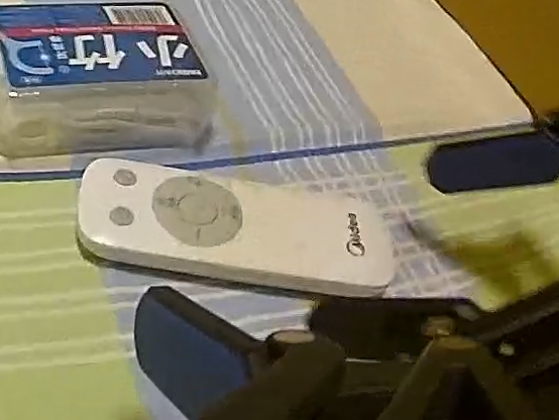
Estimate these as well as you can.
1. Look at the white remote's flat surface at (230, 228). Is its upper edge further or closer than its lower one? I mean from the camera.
further
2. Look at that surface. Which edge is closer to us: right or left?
left
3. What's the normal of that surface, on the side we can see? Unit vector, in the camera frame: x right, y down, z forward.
[0.34, -0.61, -0.71]
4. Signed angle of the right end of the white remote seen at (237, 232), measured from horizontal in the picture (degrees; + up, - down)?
-11
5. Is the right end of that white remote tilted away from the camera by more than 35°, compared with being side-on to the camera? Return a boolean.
false
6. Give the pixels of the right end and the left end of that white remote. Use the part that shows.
(395, 263) and (77, 199)
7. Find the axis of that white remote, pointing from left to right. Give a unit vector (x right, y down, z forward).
[0.94, 0.20, 0.28]
